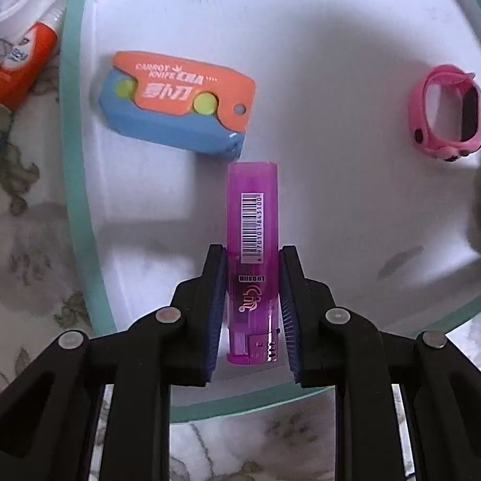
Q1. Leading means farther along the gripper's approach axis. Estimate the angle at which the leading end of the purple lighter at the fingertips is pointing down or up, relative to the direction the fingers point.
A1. up by 63 deg

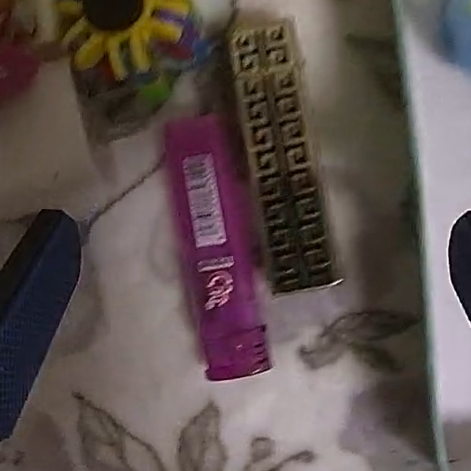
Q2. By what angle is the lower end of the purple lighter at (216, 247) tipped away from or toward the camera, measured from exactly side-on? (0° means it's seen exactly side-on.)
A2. away by 3 deg

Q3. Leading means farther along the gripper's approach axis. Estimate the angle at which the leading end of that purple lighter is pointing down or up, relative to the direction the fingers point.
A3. up by 61 deg

